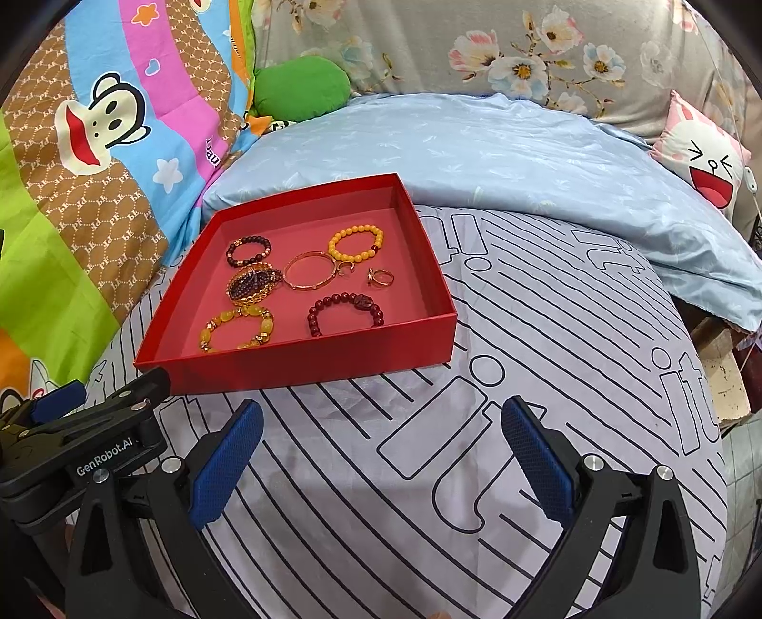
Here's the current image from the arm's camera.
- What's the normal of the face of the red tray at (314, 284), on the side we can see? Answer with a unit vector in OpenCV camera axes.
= [-0.10, -0.68, -0.73]
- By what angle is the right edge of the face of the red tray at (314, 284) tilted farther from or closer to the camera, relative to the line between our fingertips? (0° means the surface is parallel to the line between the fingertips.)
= 6° closer to the camera.
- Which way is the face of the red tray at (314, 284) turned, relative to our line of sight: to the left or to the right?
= To the left.
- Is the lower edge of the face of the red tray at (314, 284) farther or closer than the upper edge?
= Closer.
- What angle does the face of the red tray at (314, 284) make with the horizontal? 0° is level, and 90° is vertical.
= 0°.
